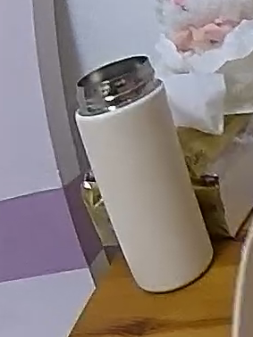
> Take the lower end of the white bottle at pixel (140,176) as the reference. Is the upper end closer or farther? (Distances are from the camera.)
closer
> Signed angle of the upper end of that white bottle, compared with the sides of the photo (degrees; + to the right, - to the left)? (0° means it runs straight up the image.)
-20
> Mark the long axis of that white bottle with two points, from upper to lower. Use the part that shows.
(105,65) and (183,285)
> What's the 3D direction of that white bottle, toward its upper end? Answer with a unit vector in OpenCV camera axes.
(-0.35, -0.87, -0.35)
